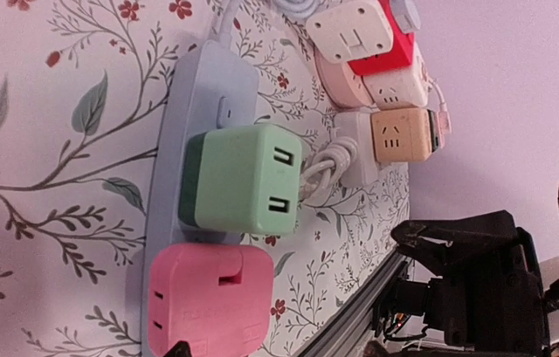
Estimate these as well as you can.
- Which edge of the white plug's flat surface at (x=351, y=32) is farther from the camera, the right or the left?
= Left.
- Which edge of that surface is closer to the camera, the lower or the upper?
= Upper.
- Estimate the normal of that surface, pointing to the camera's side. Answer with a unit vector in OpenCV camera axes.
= [-0.29, 0.87, -0.41]
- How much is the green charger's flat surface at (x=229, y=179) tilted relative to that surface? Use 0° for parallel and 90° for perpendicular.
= 71°.
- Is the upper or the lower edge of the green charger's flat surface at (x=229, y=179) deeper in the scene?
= Upper.
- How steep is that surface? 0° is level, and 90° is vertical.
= 88°.
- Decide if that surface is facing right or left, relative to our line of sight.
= Left.
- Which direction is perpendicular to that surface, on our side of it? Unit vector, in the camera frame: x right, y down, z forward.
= [-0.57, -0.20, -0.80]
